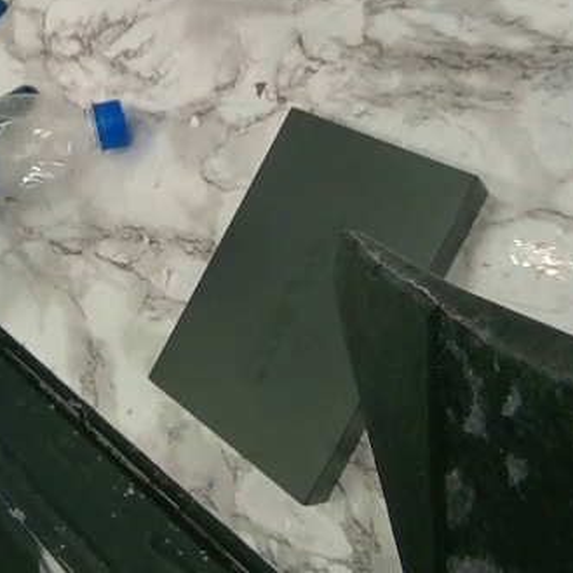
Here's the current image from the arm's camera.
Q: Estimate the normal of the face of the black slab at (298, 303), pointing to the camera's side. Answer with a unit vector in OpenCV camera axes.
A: (-0.40, -0.15, -0.90)
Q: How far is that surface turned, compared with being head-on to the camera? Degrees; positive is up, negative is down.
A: 8
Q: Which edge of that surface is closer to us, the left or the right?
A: right
